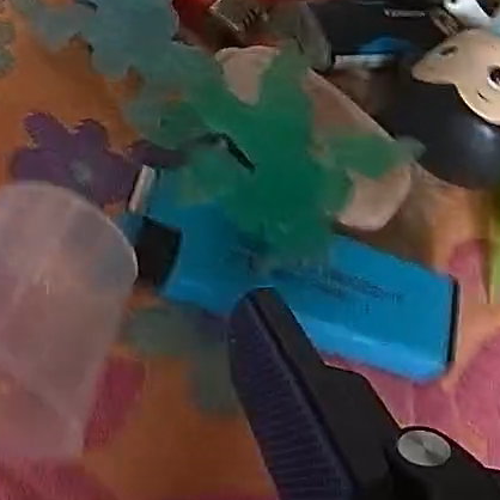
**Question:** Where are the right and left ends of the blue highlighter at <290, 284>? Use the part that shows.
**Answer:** <461, 336> and <118, 228>

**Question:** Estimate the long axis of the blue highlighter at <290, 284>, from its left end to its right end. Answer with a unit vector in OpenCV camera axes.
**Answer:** [0.91, 0.31, 0.27]

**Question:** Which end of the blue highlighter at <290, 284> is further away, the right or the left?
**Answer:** right

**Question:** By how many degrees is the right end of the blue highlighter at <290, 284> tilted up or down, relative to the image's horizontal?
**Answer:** down by 18 degrees

